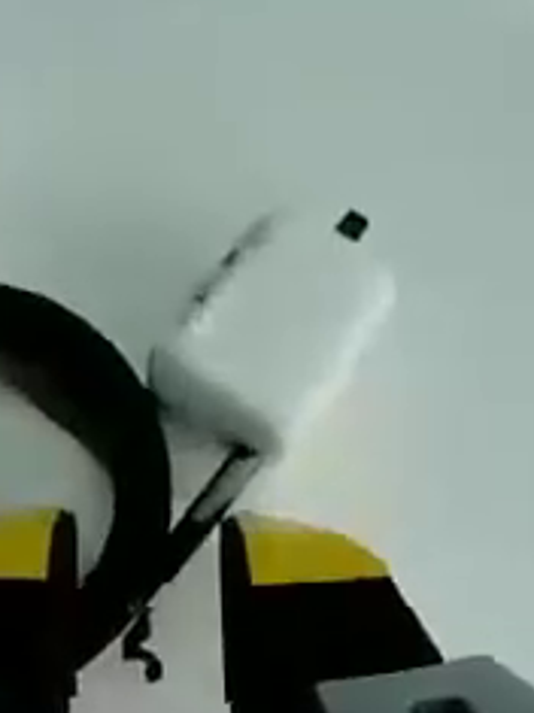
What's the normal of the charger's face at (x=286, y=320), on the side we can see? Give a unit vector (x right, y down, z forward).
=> [0.18, -0.33, -0.93]
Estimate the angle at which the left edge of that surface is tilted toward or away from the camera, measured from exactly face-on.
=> Toward by 13°.
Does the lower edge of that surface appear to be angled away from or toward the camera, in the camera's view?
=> Toward.
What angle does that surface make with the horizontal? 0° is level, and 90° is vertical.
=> 8°.
